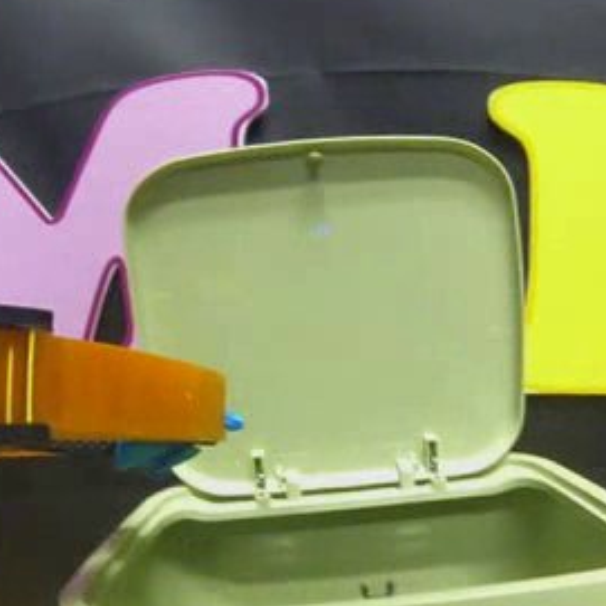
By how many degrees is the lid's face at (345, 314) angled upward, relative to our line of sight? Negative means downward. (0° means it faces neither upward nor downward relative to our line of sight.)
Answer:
-3
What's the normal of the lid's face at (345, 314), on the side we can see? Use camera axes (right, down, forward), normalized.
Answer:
x=-0.02, y=0.03, z=-1.00
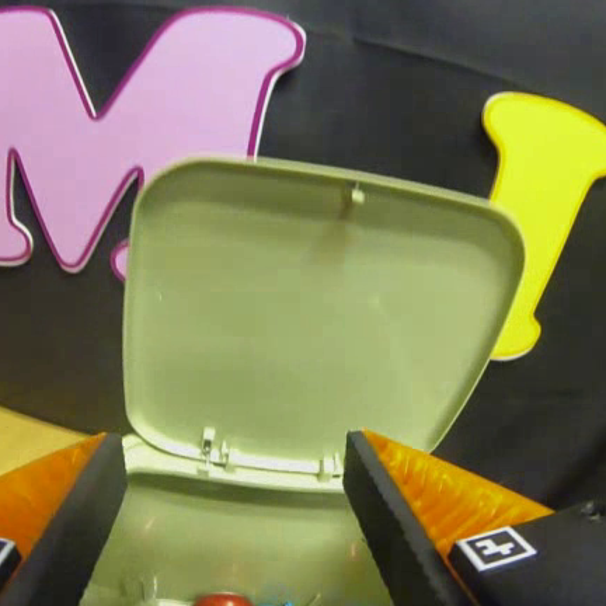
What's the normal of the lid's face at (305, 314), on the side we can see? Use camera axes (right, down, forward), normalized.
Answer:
x=0.04, y=0.43, z=-0.90
